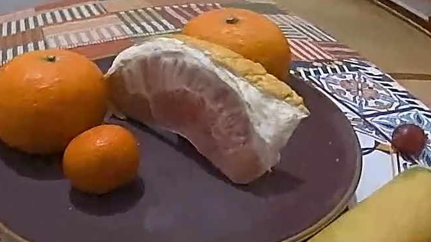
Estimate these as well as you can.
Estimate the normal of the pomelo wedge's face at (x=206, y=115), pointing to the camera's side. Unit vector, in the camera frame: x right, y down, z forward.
(-0.63, 0.21, -0.75)
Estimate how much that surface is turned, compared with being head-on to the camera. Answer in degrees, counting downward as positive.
15
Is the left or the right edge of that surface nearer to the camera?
right
